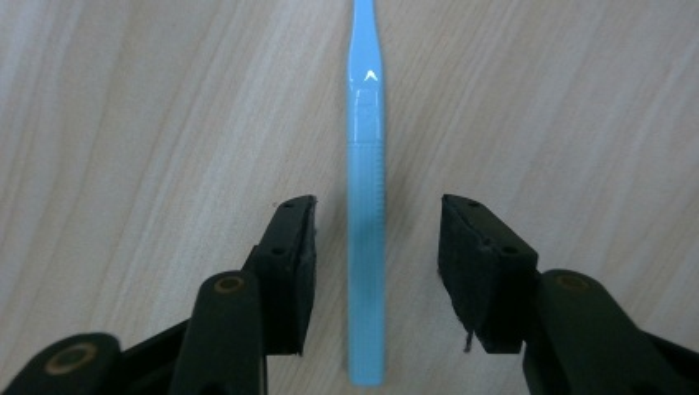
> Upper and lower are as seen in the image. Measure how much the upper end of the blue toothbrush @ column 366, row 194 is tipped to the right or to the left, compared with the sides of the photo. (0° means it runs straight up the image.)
1 degree to the left
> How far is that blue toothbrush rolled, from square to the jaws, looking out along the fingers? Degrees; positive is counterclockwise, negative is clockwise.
1
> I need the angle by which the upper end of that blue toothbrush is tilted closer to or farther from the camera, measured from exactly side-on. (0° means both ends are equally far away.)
7 degrees closer to the camera
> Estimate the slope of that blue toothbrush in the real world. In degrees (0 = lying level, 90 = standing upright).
1 degree
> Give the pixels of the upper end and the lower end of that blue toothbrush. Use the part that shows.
column 363, row 0 and column 368, row 385
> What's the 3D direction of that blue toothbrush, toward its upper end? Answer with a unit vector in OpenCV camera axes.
[-0.02, -1.00, -0.10]
